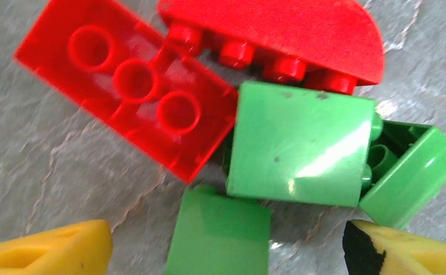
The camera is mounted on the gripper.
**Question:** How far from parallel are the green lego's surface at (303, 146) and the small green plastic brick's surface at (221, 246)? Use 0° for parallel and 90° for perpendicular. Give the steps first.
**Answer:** Normal (right, down, forward): x=0.00, y=0.09, z=-1.00
Other normal: x=0.17, y=-0.51, z=-0.85
Result: 37 deg

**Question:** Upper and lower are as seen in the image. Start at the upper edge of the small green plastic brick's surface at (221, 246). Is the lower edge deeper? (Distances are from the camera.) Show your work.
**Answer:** Normal (right, down, forward): x=0.17, y=-0.51, z=-0.85
Result: no

